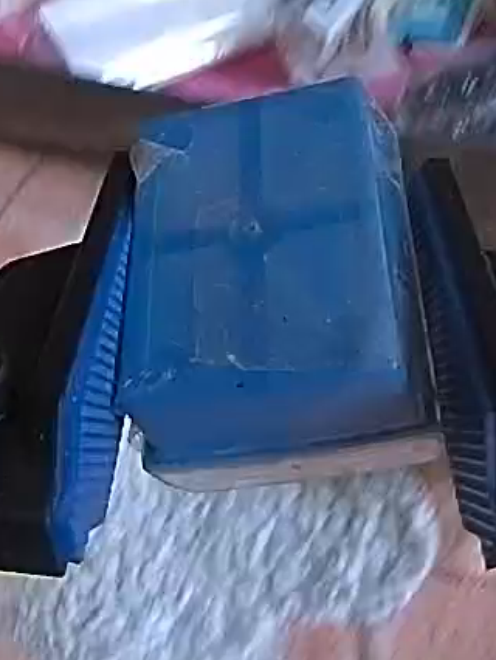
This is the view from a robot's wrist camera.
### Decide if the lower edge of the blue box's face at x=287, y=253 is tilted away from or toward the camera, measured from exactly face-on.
toward

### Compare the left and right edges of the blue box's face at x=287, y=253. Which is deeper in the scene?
left

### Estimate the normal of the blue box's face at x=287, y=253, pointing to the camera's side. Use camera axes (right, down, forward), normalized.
(-0.22, -0.48, -0.85)

